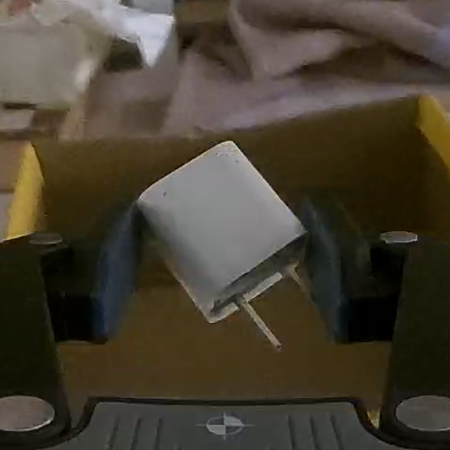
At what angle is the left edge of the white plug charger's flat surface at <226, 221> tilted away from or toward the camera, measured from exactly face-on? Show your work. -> Normal (right, down, forward): (-0.11, -0.38, -0.92)
Result: 7 deg away
